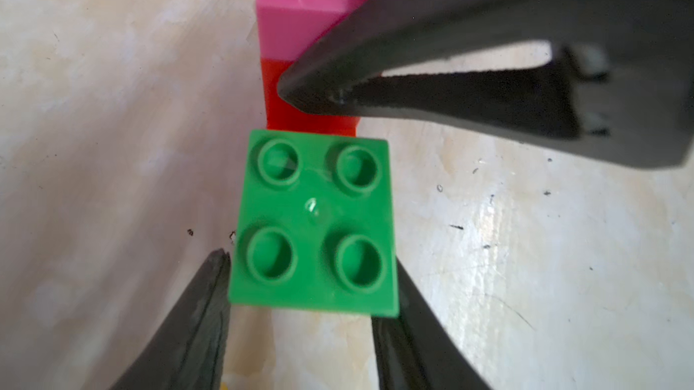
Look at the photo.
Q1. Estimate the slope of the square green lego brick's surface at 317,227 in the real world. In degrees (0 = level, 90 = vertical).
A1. 4 degrees.

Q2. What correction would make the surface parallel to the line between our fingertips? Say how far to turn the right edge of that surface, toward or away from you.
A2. Turn it toward me by 1 degree.

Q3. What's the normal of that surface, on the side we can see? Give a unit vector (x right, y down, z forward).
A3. x=0.16, y=-0.13, z=-0.98

